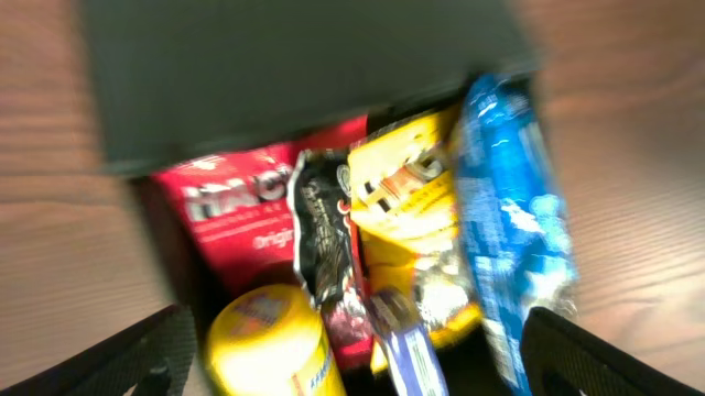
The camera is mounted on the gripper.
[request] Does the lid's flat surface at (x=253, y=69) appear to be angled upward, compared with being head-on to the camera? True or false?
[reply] True
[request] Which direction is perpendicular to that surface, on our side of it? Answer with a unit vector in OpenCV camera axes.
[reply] [0.11, -0.24, -0.96]
